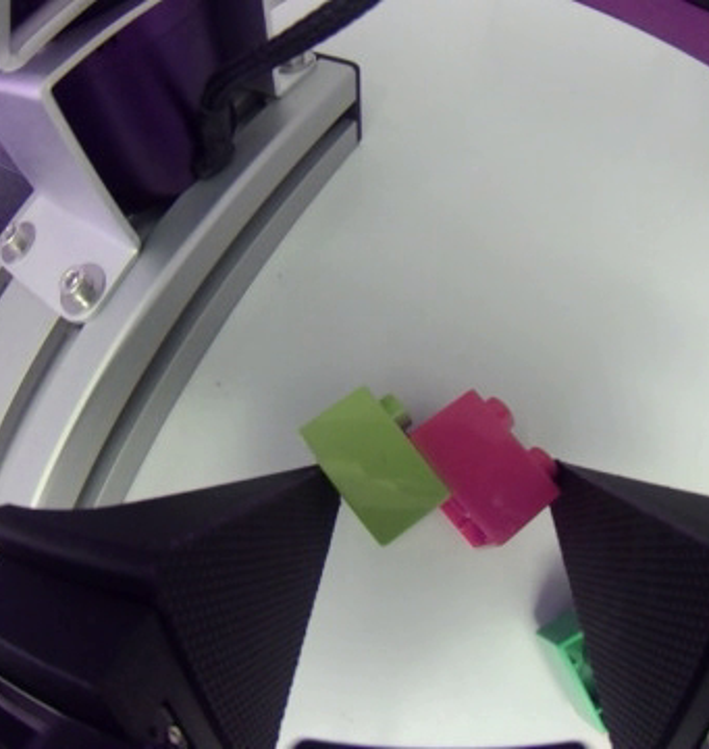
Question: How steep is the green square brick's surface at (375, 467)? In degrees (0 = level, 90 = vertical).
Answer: 5°

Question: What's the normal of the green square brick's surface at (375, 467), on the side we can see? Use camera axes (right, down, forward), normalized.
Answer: x=-0.14, y=-0.28, z=-0.95

